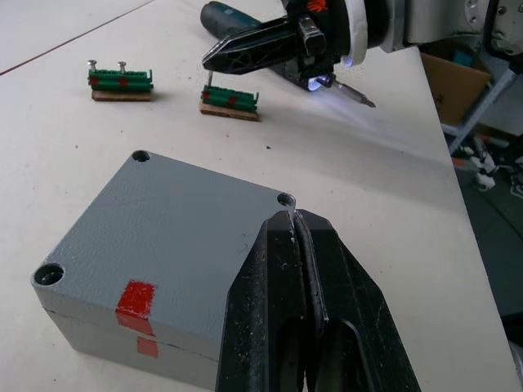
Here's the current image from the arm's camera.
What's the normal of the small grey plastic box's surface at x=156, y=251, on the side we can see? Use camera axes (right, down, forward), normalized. x=0.20, y=-0.69, z=-0.70
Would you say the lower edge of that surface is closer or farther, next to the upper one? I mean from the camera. Closer
